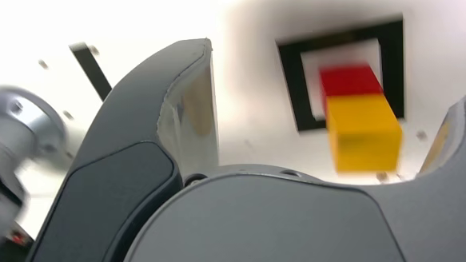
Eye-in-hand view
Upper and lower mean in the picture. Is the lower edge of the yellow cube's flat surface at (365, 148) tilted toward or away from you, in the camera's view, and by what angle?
Away by 42 degrees.

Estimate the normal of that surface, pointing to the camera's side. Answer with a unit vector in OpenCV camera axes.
[-0.08, 0.62, -0.78]

